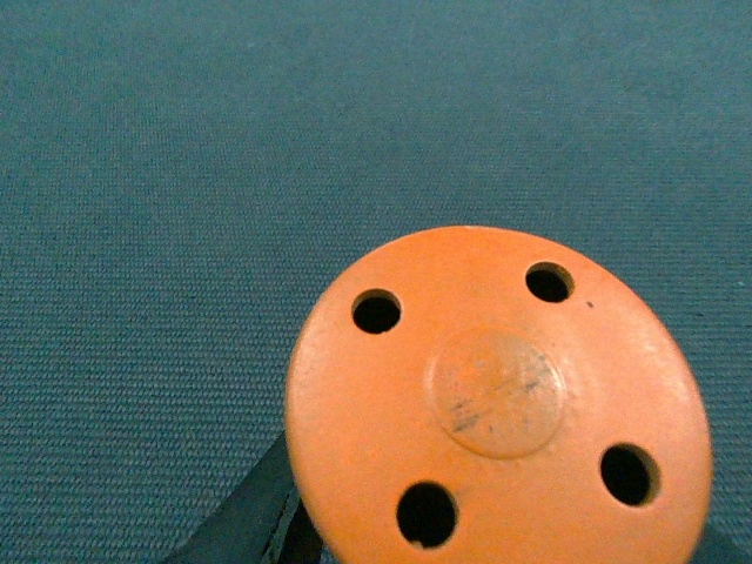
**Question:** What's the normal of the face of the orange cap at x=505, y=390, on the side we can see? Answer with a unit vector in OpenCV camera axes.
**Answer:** x=-0.01, y=-0.30, z=-0.95

